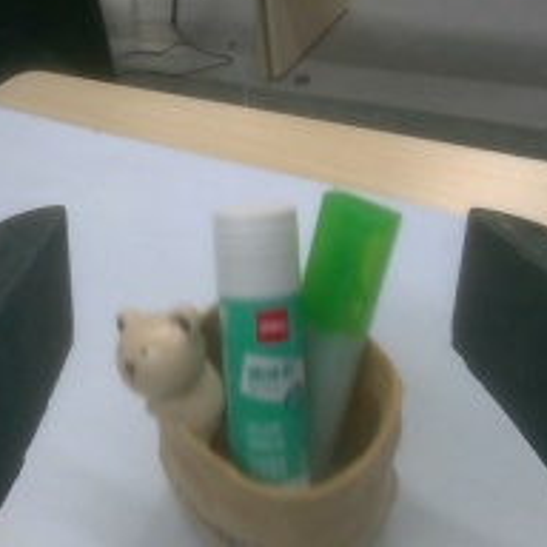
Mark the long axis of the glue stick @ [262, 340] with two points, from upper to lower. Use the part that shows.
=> [255, 208] and [269, 484]
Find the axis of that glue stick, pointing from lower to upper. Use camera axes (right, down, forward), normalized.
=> [-0.04, -0.98, -0.20]
